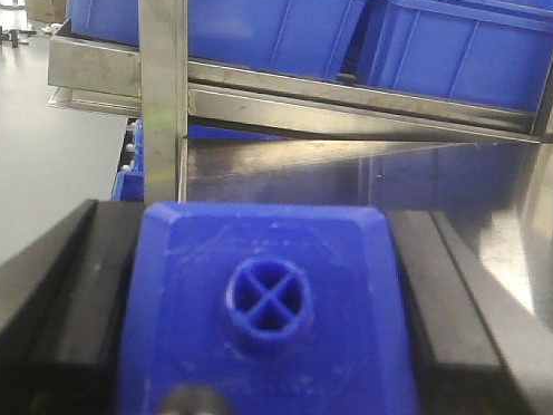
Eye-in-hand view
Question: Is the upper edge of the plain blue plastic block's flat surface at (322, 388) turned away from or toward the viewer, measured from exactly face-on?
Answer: away

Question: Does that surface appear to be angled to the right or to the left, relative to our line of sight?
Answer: right

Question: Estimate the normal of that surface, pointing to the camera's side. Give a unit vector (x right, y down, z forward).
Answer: [0.10, -0.47, -0.88]

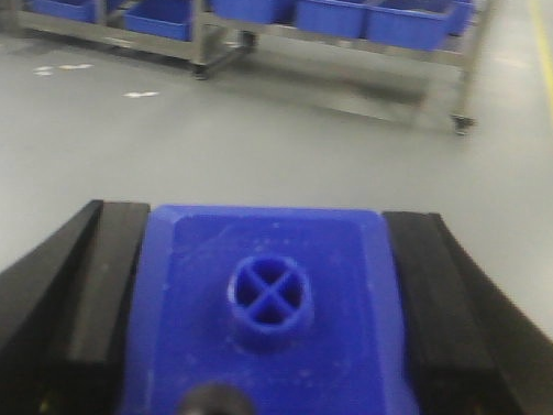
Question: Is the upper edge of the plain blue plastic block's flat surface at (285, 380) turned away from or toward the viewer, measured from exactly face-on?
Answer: away

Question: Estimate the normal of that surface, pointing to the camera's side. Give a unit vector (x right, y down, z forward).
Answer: [0.08, -0.65, -0.76]

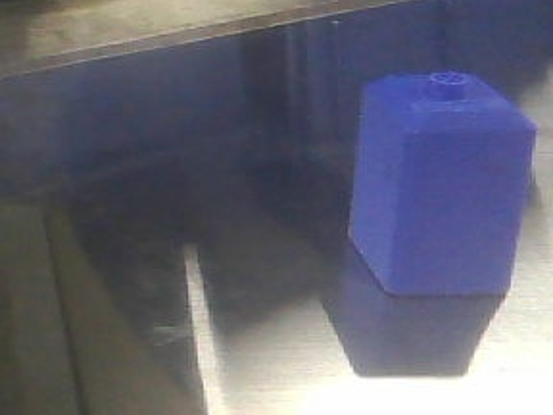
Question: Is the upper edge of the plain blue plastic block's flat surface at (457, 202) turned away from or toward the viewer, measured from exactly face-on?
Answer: toward

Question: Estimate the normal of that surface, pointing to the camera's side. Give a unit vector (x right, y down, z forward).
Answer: [0.25, 0.48, -0.84]

